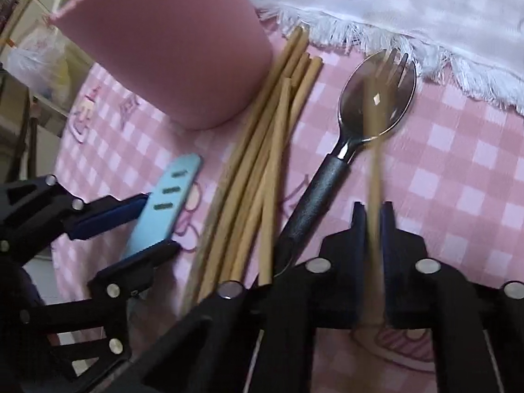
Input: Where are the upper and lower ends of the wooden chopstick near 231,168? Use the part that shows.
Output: 301,27 and 186,317
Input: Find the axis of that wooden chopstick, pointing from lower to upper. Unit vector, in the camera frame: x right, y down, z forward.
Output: (0.37, -0.93, -0.03)
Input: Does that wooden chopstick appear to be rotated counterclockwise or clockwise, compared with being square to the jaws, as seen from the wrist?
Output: clockwise
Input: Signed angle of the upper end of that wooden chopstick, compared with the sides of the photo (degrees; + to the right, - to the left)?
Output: 22
